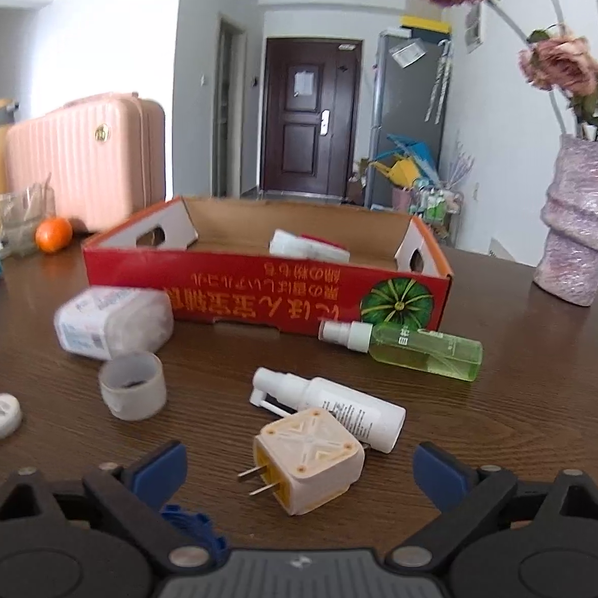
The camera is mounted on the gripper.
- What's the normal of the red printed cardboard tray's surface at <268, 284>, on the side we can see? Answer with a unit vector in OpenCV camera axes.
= [-0.15, 0.48, -0.87]
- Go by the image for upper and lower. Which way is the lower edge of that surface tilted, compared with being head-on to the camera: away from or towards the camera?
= Away
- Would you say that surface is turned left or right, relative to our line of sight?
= Left
